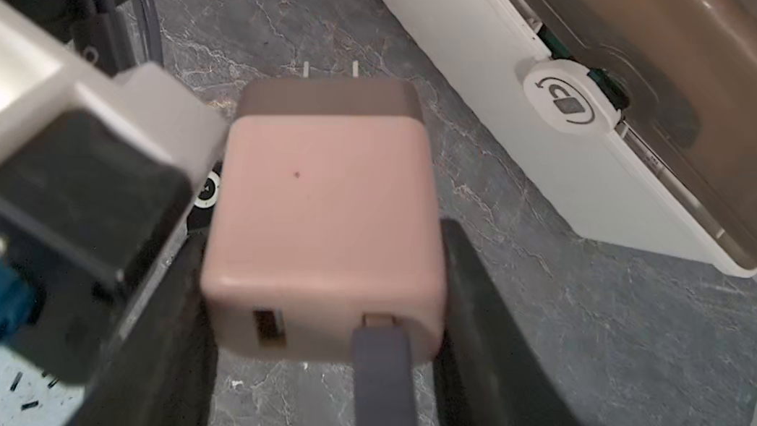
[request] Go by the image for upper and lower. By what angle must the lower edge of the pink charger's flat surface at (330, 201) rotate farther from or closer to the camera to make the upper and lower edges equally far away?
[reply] Turn it farther from the camera by 30°
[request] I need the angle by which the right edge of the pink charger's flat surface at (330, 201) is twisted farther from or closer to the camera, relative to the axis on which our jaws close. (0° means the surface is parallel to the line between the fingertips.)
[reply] Closer by 5°
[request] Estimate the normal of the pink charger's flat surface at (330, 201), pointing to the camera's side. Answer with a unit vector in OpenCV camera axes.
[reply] x=0.02, y=-0.48, z=-0.88
